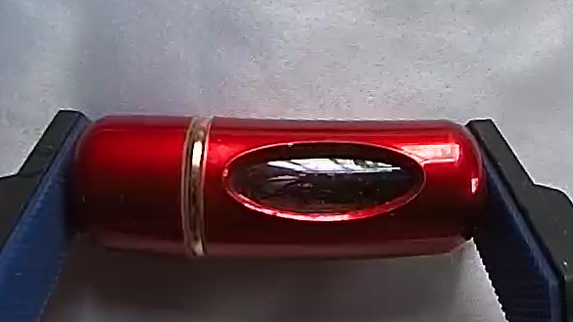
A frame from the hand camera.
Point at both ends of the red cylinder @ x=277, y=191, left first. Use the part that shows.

x=71, y=172 and x=484, y=191

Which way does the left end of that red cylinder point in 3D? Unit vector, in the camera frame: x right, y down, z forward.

x=-1.00, y=-0.05, z=-0.02

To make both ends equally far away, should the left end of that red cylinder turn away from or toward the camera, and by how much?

0 degrees.

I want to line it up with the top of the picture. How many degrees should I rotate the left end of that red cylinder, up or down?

Turn it 3 degrees down.

